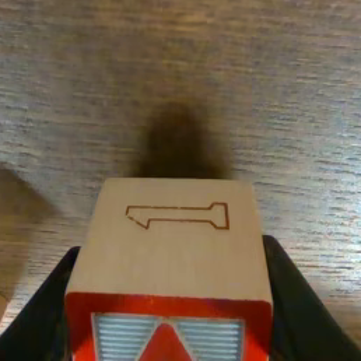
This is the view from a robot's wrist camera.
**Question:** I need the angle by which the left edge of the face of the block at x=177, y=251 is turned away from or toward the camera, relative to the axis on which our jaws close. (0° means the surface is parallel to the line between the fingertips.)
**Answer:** 1° away

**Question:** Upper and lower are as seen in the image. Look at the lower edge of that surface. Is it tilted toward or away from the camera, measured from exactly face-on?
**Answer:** toward

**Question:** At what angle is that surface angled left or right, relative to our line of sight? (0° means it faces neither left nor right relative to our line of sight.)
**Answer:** 1° right

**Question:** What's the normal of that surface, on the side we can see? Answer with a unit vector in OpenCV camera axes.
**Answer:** [0.01, -0.84, -0.54]

